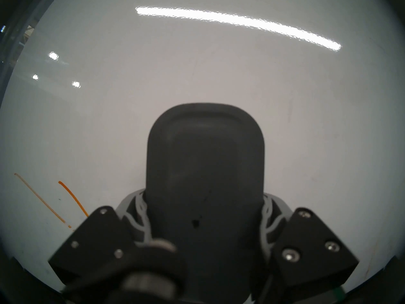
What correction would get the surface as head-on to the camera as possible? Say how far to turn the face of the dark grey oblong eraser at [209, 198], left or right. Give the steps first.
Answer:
Normal (right, down, forward): [0.02, 0.03, -1.00]
Result: Turn it left by 4°
